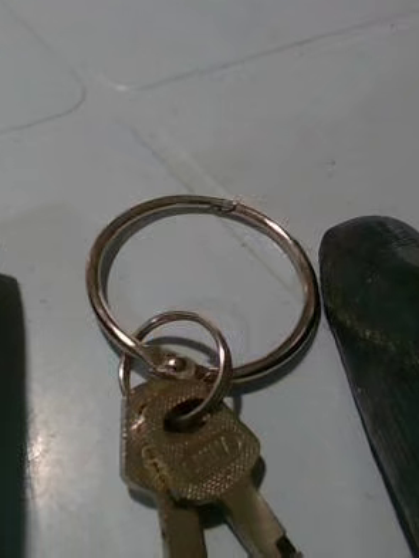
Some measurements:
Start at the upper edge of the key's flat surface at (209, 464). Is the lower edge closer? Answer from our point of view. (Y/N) Y
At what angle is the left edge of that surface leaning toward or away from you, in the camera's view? 4 degrees toward me
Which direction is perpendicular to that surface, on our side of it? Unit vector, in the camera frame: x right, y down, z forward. [0.06, -0.50, -0.86]
